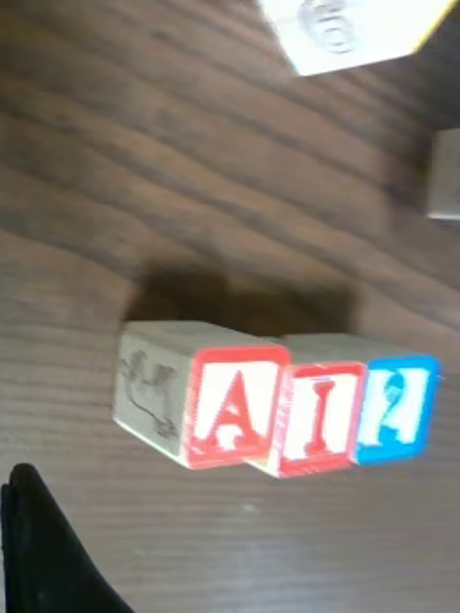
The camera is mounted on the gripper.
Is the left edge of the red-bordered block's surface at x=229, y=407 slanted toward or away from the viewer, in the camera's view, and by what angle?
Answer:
46 degrees toward
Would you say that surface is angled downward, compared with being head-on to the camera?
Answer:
yes
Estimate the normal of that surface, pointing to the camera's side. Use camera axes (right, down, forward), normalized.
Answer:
x=0.70, y=0.16, z=-0.69
